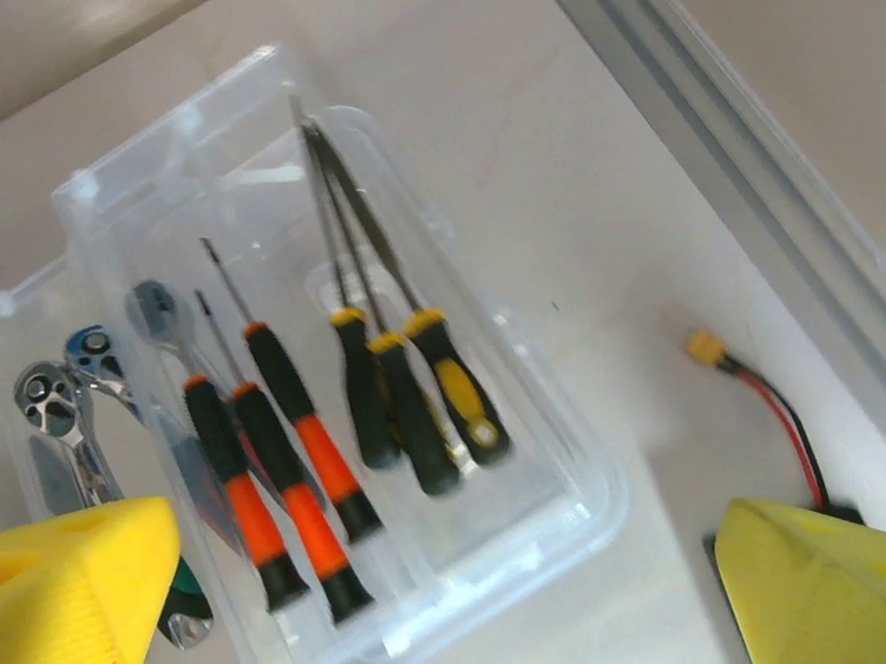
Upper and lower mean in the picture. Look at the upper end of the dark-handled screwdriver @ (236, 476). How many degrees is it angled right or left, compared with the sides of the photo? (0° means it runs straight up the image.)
23° left.

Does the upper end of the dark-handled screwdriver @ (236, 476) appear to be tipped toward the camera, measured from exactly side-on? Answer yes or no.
No.

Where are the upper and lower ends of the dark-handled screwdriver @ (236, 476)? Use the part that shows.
(184, 355) and (290, 601)

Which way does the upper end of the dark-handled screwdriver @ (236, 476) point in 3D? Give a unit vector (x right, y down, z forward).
x=-0.51, y=-0.79, z=0.34

